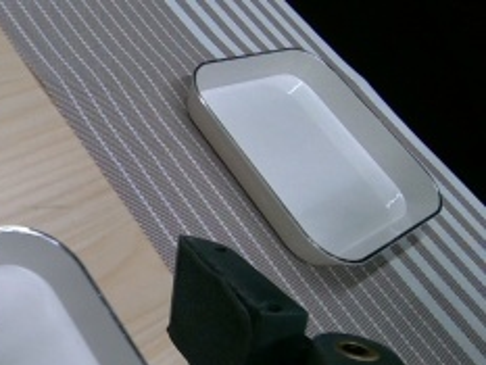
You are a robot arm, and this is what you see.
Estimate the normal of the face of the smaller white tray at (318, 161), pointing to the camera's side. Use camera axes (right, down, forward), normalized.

x=0.59, y=-0.55, z=-0.59

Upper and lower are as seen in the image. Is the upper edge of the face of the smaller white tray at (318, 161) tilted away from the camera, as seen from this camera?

yes

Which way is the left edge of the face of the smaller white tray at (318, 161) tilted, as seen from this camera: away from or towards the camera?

towards the camera

